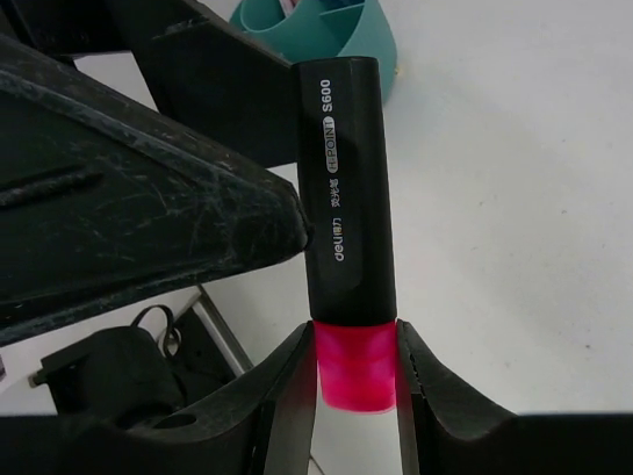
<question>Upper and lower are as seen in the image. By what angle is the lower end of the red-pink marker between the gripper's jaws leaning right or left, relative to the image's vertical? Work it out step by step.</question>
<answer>Ends: lower (359, 413); upper (334, 58)
Result: right by 4°</answer>
